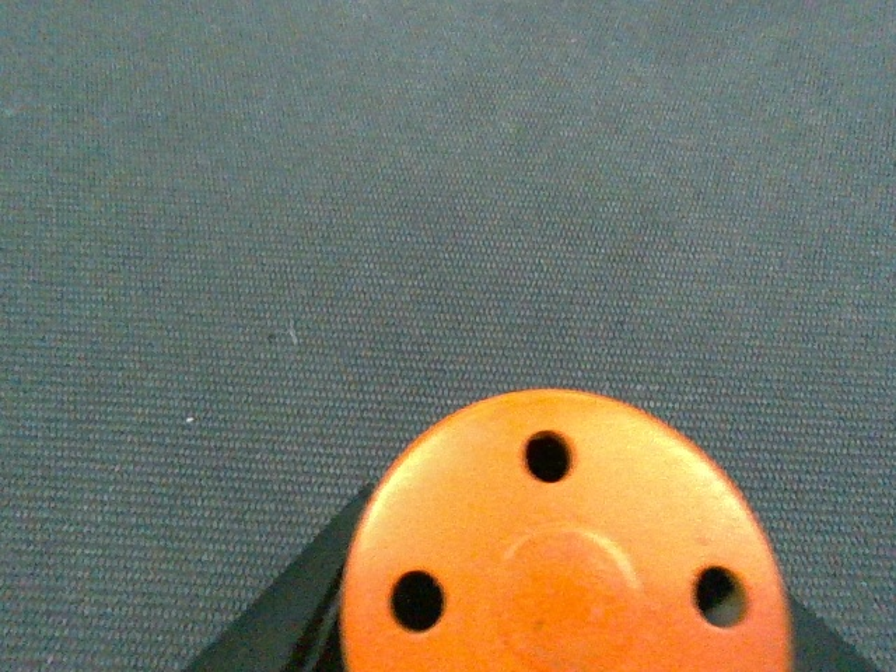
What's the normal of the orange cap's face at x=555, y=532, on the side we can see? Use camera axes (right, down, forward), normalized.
(-0.03, -0.37, -0.93)
